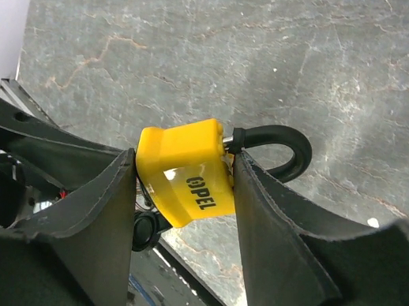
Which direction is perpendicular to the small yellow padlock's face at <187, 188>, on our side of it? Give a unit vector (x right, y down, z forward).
x=0.02, y=0.66, z=-0.75
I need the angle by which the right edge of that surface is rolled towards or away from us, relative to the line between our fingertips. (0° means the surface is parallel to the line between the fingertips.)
0 degrees
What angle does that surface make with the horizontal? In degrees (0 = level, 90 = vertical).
52 degrees
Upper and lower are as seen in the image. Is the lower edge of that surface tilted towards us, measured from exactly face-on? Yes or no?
no
